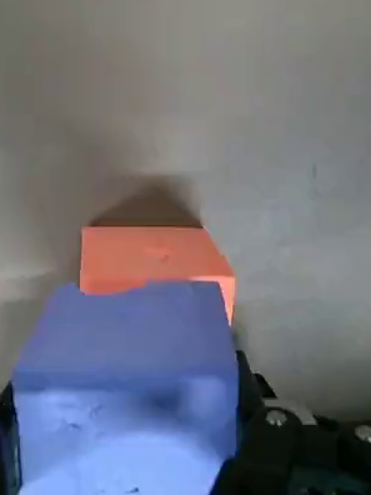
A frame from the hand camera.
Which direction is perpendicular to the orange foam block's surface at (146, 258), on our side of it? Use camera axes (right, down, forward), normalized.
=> (0.07, -0.96, -0.27)
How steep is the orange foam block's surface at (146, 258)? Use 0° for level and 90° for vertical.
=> 85°.
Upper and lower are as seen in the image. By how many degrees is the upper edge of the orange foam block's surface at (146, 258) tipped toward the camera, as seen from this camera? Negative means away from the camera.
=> -73
